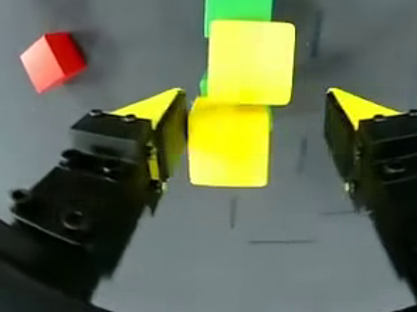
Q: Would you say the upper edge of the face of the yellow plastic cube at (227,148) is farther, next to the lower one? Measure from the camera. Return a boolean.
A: false
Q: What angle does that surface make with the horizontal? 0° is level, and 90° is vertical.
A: 2 deg
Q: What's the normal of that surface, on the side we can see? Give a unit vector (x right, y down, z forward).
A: [-0.10, 0.44, -0.89]
